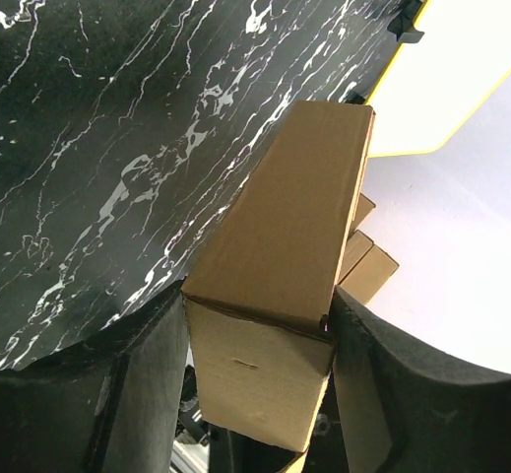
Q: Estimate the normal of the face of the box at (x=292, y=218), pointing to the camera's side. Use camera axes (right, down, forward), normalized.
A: x=0.01, y=-0.73, z=-0.68
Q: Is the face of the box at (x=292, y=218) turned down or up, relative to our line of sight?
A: up
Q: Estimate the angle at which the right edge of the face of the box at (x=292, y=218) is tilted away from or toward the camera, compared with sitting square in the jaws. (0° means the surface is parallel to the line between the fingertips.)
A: 2° away
